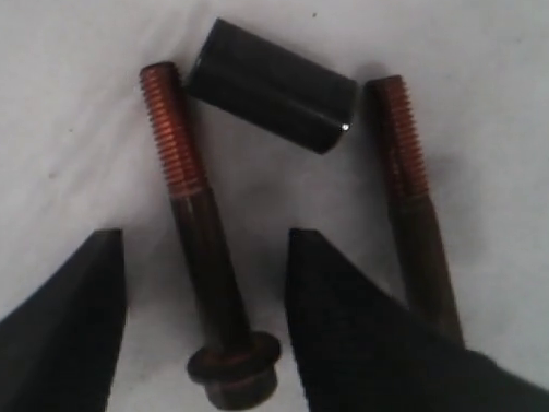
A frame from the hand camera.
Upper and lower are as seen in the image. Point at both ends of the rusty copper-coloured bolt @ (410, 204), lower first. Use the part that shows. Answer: (440, 343) and (384, 78)
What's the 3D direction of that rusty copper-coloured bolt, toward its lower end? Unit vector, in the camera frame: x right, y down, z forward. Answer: x=0.19, y=0.97, z=0.16
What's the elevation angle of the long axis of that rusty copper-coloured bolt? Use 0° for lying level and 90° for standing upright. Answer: 3°
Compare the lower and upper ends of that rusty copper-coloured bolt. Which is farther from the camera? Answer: lower
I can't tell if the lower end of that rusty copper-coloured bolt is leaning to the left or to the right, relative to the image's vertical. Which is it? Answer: right
